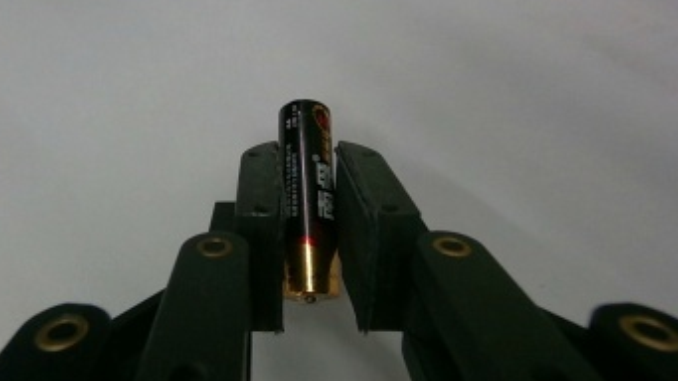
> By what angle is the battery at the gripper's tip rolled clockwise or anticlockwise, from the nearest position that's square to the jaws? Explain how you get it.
Ends: upper (303,99); lower (313,302)
Axis, lower to upper (right, down, forward): x=-0.07, y=-0.93, z=0.36
Fingers: x=-0.15, y=-0.39, z=0.91
Result: anticlockwise by 1 deg
